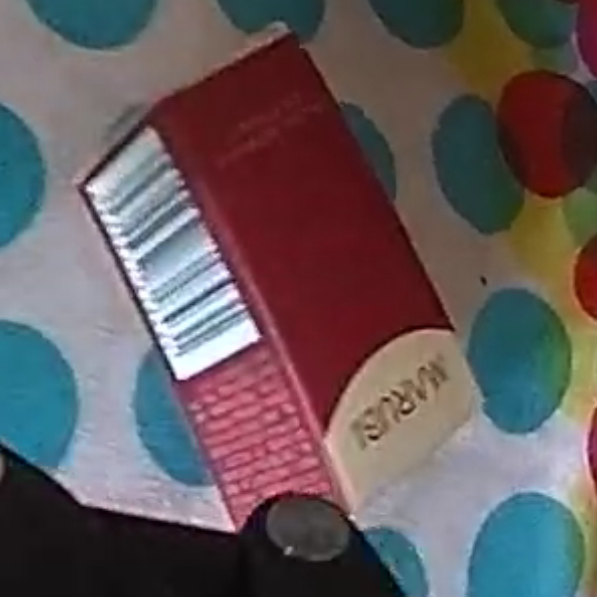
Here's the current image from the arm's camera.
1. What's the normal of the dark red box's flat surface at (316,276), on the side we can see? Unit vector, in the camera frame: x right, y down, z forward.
(0.51, -0.25, -0.82)
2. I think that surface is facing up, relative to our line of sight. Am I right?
Yes.
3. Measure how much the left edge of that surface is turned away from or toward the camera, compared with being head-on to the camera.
Toward the camera by 33°.
